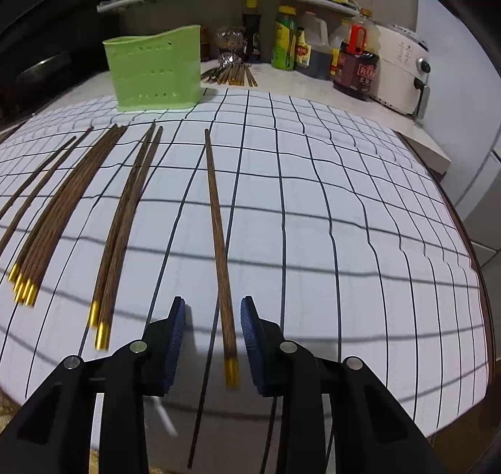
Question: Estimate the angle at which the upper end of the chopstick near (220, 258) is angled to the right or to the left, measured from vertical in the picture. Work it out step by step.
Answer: Ends: upper (206, 129); lower (233, 388)
Result: 6 deg to the left.

